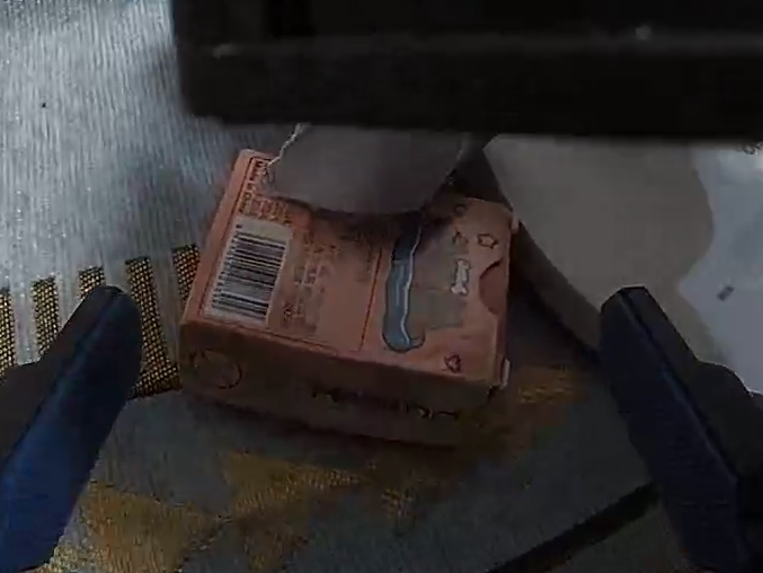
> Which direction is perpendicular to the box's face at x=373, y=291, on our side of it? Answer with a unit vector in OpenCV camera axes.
x=0.15, y=-0.45, z=-0.88
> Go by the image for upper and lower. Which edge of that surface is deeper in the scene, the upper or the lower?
the upper edge
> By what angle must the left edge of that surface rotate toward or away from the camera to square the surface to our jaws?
turn it away from the camera by 7°
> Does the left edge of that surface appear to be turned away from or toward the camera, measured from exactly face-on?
toward the camera
